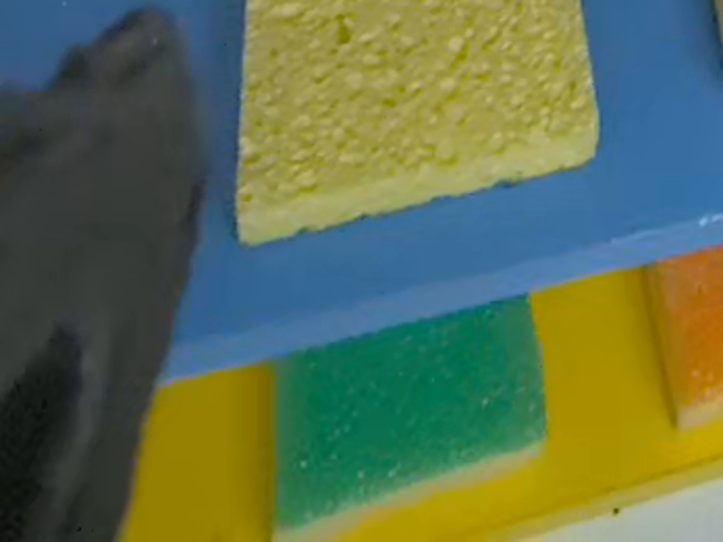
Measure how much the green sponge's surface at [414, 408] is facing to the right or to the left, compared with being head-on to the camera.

to the left by 2 degrees

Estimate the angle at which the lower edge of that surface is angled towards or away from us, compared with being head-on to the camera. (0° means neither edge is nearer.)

towards us by 16 degrees

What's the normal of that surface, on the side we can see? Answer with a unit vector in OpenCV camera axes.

(-0.06, -0.33, -0.94)

